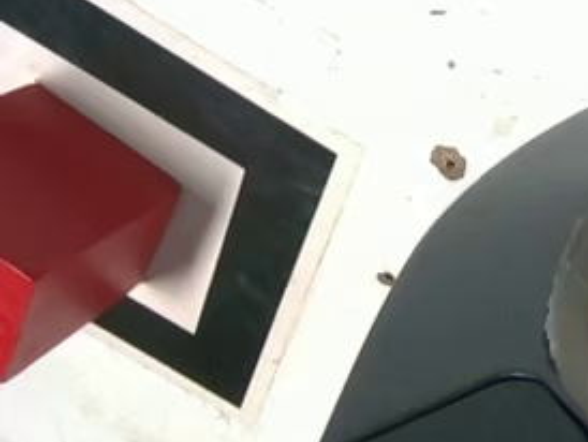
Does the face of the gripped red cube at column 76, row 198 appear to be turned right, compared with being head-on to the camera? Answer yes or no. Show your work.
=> Normal (right, down, forward): x=0.34, y=-0.61, z=-0.72
Result: Yes
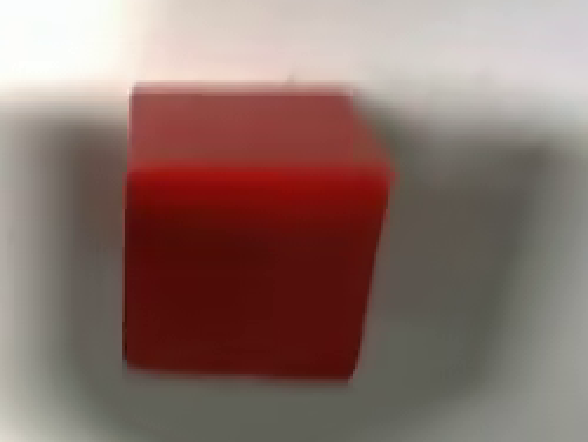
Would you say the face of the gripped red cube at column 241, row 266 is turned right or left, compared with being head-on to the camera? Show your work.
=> Normal (right, down, forward): x=0.20, y=0.51, z=-0.84
Result: Right
